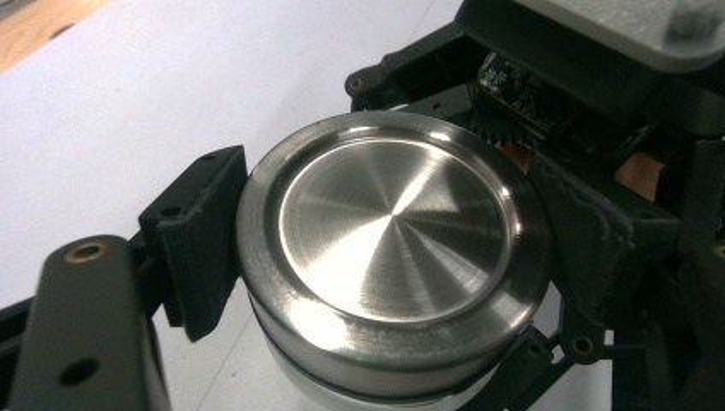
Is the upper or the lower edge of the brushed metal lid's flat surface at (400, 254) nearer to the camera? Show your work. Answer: Normal (right, down, forward): (0.02, -0.55, -0.83)
Result: lower
